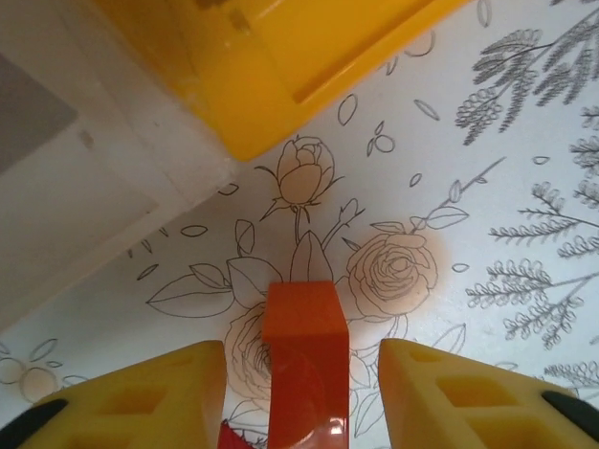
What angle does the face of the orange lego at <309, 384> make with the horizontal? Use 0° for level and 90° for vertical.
8 deg
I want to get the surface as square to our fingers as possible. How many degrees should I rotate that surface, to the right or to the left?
0 deg
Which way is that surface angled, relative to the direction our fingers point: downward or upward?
up
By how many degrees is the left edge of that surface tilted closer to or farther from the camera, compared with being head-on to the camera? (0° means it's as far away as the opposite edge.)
2 deg closer
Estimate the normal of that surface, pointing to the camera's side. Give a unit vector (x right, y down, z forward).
[0.00, 0.06, -1.00]
